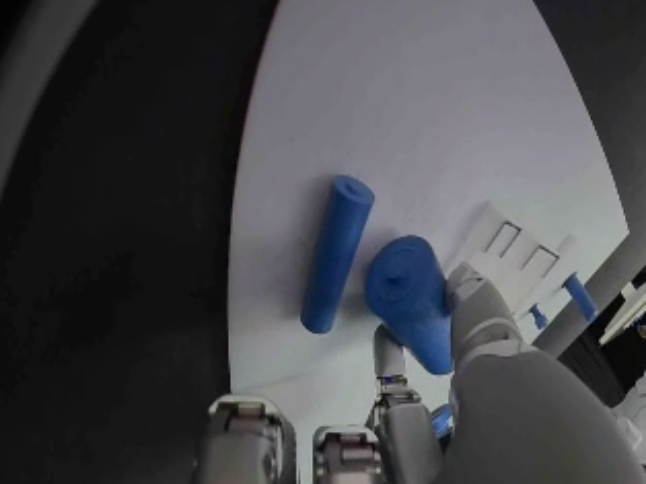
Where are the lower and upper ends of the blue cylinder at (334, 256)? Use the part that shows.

(314, 332) and (358, 180)

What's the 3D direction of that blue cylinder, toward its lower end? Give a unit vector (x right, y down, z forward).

(-0.25, 0.81, 0.54)

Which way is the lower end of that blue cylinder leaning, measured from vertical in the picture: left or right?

Left

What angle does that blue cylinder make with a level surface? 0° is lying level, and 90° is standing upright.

2°

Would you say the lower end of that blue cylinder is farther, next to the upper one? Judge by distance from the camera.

Yep

